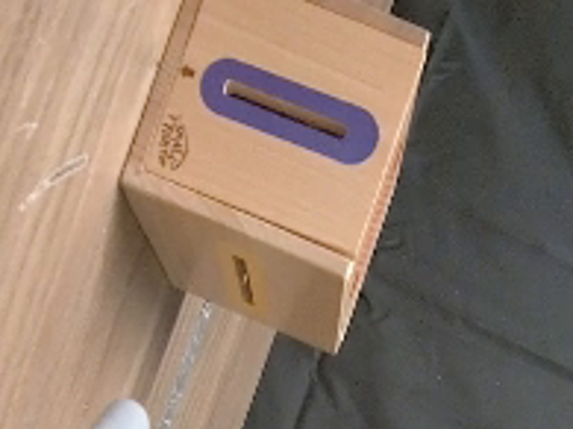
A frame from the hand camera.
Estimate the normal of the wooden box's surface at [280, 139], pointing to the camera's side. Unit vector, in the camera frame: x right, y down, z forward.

x=0.03, y=-0.43, z=-0.90

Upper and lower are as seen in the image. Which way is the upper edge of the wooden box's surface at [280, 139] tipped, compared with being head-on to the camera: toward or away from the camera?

Away.

